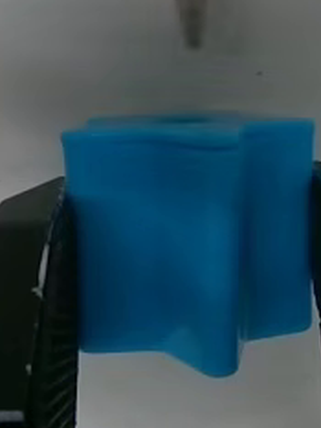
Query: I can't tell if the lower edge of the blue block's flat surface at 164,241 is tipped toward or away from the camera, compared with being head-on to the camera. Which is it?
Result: Away from the camera
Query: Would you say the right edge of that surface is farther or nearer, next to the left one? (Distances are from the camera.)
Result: Nearer
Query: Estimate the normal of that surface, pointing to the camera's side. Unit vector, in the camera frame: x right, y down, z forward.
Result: [-0.16, 0.18, -0.97]
